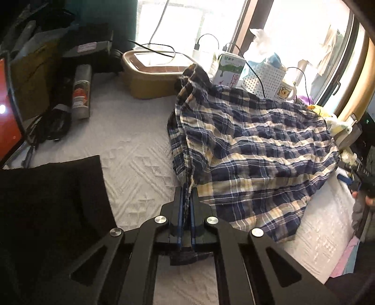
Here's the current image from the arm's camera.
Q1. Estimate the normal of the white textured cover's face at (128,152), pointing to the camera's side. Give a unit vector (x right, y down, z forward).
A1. [0.23, -0.60, -0.77]

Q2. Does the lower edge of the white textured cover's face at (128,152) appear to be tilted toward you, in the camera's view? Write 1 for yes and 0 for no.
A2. 1

